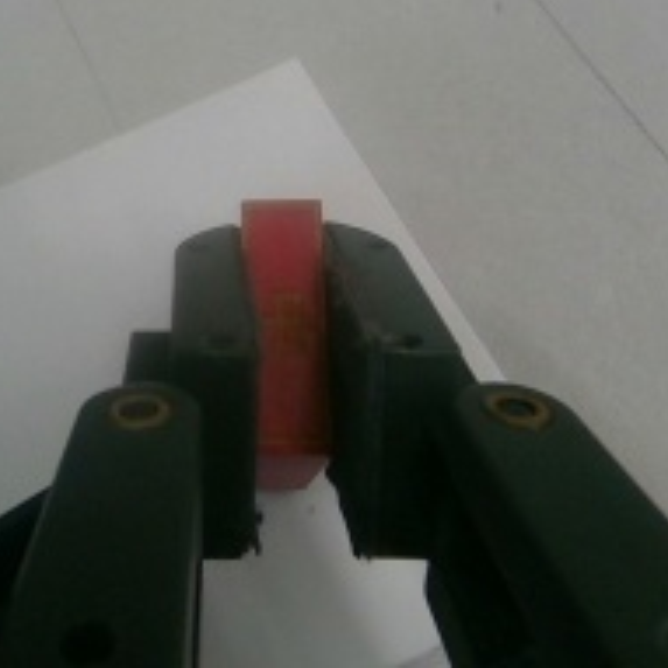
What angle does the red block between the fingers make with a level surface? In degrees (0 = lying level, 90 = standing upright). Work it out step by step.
Ends: lower (302,487); upper (280,199)
Axis, upper to lower (right, down, forward): (0.09, 0.91, -0.40)
Up: (0.07, -0.28, -0.96)
Result: 8°
